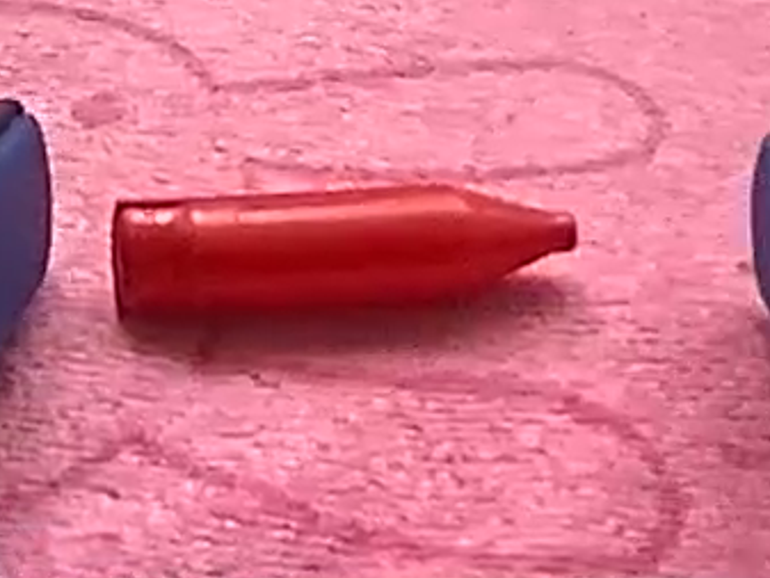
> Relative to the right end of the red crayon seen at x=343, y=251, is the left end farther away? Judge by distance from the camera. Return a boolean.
False
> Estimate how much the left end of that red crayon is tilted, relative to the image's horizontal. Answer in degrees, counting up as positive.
-4
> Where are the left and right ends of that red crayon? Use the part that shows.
x=112, y=265 and x=575, y=231
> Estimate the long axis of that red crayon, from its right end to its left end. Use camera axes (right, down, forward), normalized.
[-0.98, 0.08, -0.20]
